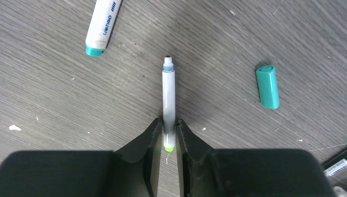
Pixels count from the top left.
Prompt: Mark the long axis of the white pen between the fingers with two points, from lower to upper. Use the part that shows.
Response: (170, 151) and (168, 55)

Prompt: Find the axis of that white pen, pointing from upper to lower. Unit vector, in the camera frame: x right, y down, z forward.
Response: x=0.01, y=0.91, z=0.41

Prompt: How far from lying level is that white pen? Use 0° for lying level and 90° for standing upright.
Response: 3°

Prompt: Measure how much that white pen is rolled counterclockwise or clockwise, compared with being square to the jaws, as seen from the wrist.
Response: counterclockwise by 1°

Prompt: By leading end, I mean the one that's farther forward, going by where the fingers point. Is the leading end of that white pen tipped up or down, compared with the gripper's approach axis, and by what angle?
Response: up by 65°

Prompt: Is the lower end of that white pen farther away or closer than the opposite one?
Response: farther away

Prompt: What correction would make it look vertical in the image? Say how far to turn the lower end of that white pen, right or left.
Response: turn it left by 1°

